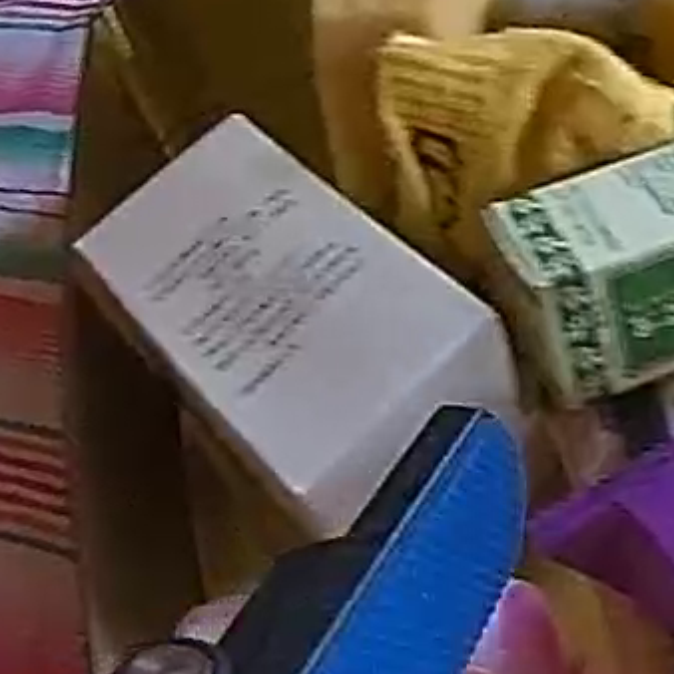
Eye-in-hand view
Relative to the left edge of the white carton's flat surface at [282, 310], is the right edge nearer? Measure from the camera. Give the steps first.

Normal (right, down, forward): x=-0.37, y=-0.59, z=-0.72
Result: Yes

